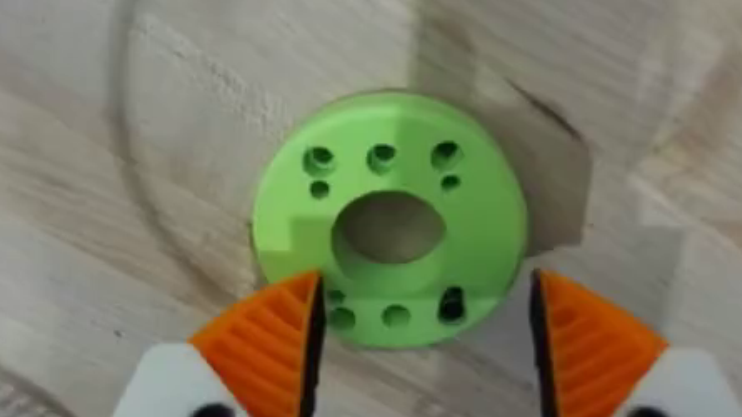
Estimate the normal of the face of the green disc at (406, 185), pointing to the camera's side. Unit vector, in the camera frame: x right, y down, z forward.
(-0.07, 0.42, -0.90)
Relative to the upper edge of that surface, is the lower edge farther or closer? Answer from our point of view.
Farther
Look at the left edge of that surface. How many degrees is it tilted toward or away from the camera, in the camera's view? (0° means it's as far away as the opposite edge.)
Away from the camera by 1 degree
